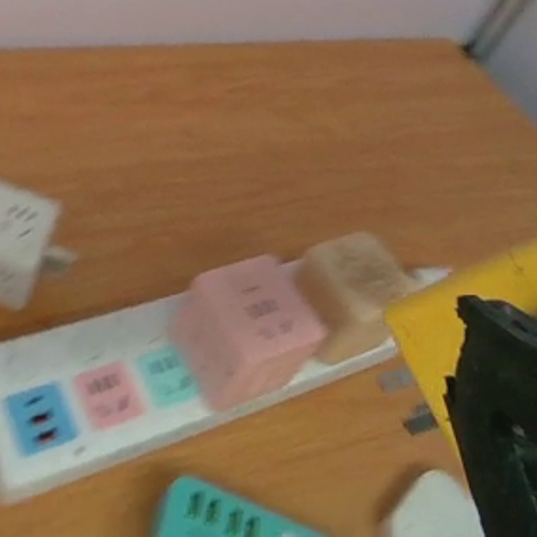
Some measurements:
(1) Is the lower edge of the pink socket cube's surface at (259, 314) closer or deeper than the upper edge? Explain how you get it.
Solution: Normal (right, down, forward): [0.39, -0.56, -0.73]
Result: closer
